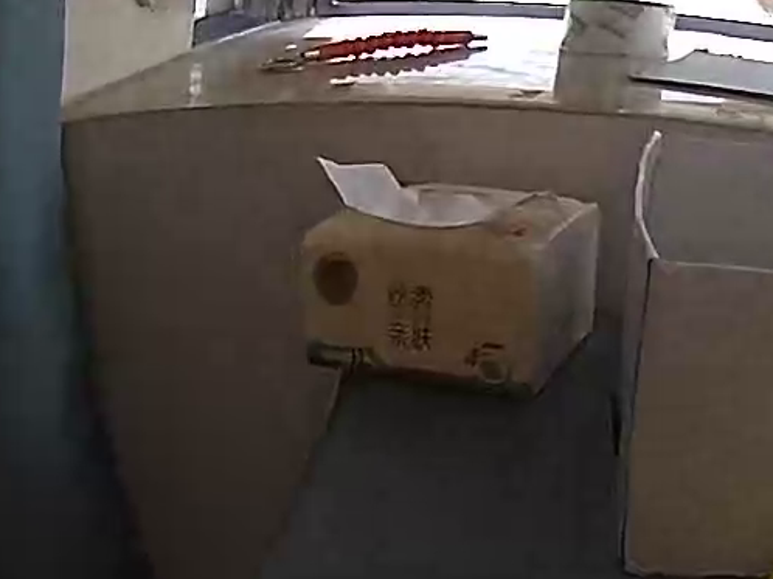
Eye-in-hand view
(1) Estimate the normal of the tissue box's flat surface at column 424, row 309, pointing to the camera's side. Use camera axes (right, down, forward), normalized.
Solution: (-0.47, 0.29, -0.83)
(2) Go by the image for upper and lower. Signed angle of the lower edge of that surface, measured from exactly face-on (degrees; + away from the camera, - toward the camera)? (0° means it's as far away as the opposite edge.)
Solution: 20
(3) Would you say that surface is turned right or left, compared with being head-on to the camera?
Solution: left
